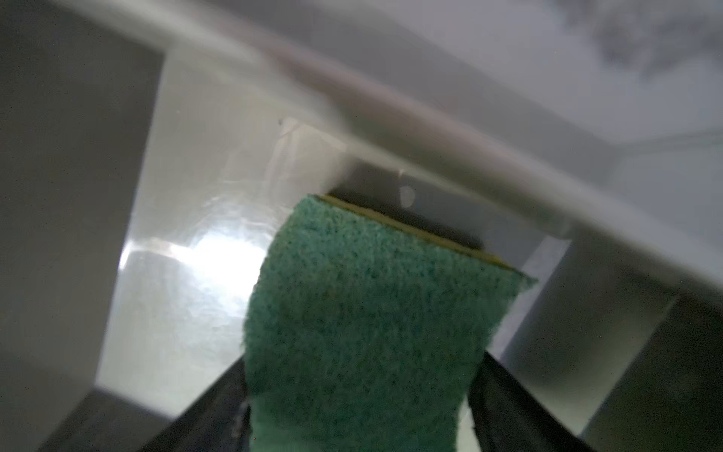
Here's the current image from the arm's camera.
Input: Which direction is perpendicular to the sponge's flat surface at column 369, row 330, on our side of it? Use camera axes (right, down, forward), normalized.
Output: [-0.01, 0.14, -0.99]
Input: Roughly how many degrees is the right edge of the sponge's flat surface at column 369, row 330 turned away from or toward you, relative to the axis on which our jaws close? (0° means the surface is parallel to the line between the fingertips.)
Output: 0 degrees
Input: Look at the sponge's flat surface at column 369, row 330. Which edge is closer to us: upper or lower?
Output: the upper edge
